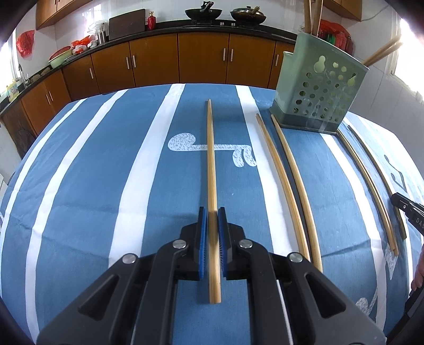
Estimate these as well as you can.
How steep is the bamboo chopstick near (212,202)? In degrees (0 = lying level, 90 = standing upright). 1 deg.
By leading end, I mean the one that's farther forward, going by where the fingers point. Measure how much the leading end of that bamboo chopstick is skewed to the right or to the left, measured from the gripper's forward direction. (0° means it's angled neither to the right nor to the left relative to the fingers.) 1 deg left.
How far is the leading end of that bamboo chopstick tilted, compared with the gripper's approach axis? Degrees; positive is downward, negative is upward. -35
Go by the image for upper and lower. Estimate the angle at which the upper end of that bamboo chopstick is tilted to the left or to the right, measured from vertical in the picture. 2 deg left.
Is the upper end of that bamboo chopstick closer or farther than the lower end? Farther.
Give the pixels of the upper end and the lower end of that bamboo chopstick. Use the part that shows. (209,99) and (215,304)
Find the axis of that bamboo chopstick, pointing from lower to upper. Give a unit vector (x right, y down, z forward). (-0.02, -0.77, 0.64)
